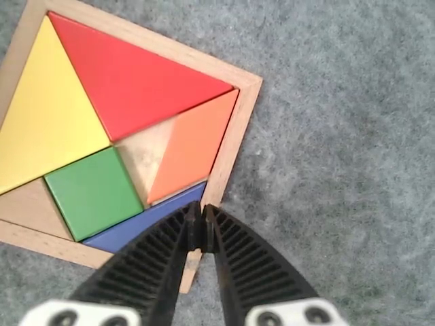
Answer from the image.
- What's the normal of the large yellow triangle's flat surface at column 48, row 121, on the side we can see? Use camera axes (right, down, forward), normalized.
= [0.13, 0.00, -0.99]
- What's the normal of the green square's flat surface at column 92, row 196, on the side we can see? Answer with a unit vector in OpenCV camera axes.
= [0.13, 0.01, -0.99]
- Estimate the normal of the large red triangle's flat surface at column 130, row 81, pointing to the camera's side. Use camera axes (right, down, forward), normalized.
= [0.15, -0.01, -0.99]
